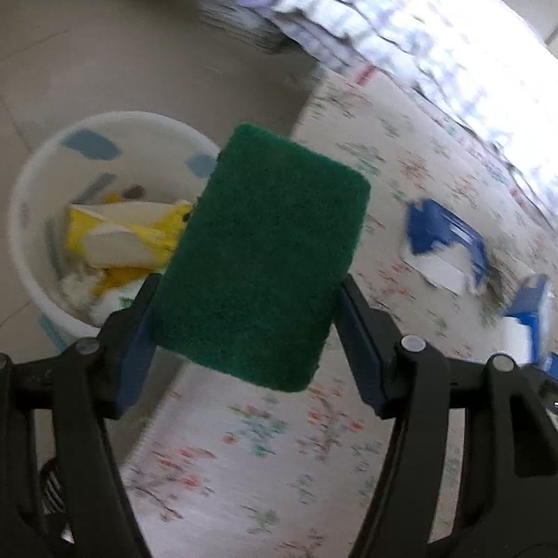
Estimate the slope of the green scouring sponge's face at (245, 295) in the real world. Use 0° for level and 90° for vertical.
18 deg
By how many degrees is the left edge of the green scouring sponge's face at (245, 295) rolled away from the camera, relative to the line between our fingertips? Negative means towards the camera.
-6
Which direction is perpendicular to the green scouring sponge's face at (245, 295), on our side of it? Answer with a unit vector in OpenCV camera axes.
[0.20, -0.03, -0.98]
